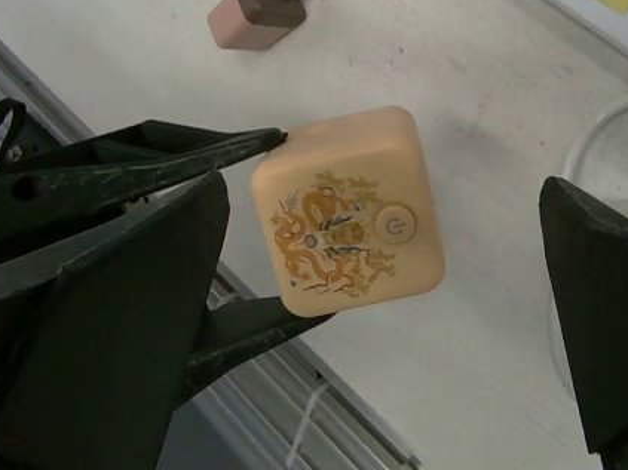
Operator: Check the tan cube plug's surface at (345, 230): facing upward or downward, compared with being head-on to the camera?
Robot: Downward.
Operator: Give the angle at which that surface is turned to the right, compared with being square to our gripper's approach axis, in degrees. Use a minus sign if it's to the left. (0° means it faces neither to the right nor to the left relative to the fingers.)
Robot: 2
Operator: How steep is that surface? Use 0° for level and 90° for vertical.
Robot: 34 deg.
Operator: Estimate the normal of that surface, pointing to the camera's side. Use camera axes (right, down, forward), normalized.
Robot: (-0.13, 0.39, -0.91)
